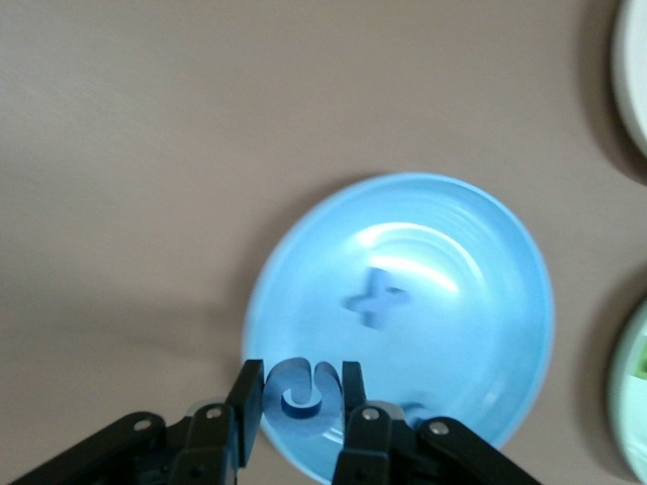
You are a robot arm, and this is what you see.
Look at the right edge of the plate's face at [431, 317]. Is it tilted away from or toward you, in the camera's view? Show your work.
Normal (right, down, forward): [0.24, 0.10, -0.97]
Result: Away.

